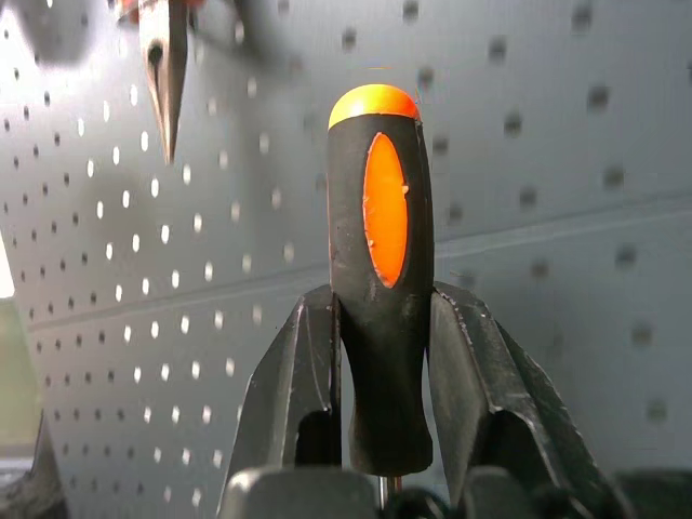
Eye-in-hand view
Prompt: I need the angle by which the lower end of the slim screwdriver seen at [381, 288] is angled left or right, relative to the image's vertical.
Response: right by 3 deg

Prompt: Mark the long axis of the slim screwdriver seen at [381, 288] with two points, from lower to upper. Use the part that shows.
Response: [393, 504] and [369, 84]

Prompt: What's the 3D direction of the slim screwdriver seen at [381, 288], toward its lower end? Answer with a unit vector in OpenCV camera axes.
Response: (0.06, 1.00, 0.05)

